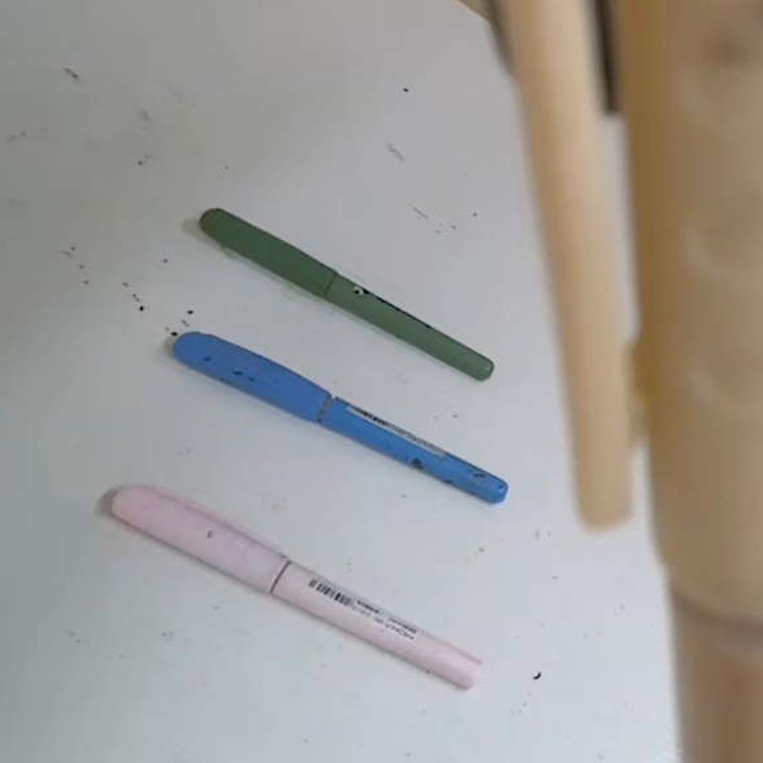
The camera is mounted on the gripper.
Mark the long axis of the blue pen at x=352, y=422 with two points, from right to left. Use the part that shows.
x=505, y=497 and x=177, y=336

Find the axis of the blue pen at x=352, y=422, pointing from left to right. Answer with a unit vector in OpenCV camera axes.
(0.89, 0.46, -0.06)

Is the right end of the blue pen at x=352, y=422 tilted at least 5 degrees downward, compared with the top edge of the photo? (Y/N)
Y

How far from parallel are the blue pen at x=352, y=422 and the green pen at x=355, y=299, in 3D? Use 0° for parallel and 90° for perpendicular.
1 degree

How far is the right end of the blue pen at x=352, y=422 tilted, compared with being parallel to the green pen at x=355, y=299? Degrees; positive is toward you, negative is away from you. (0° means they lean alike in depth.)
0

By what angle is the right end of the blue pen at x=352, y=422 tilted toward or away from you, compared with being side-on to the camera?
4 degrees toward

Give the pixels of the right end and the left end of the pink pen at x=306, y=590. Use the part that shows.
x=477, y=679 and x=113, y=490

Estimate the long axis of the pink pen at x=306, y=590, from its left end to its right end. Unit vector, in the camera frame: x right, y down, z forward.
(0.85, 0.50, -0.17)

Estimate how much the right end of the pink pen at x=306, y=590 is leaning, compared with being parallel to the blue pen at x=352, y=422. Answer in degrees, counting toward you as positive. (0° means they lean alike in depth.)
6

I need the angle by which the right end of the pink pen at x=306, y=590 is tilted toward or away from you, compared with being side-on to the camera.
8 degrees toward

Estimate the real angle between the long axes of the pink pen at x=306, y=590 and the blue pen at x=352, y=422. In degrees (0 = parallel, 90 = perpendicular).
7 degrees

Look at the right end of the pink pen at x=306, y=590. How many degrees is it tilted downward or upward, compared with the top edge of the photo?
27 degrees down

